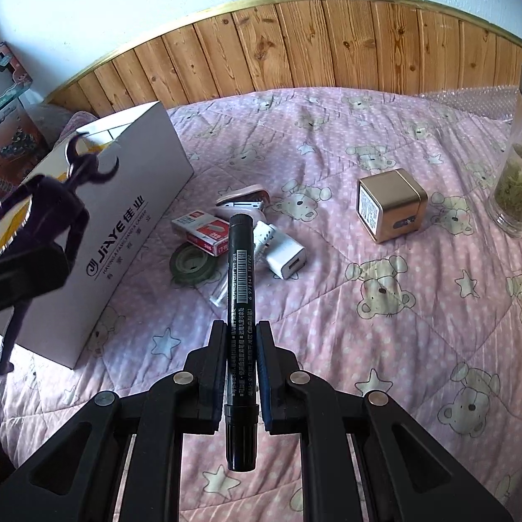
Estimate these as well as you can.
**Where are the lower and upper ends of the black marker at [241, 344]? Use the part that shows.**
[241, 471] and [241, 214]

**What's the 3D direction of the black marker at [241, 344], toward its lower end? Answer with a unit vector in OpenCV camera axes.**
(0.03, 0.89, -0.46)

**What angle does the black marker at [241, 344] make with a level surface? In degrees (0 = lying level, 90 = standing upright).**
7°.

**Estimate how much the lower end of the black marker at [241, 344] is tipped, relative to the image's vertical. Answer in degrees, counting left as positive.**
0

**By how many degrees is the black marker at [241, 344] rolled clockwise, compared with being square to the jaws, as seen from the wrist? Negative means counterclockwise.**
0

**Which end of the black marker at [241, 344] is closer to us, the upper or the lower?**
Lower.

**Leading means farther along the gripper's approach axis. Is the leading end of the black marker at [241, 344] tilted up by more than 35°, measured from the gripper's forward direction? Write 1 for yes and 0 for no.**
1

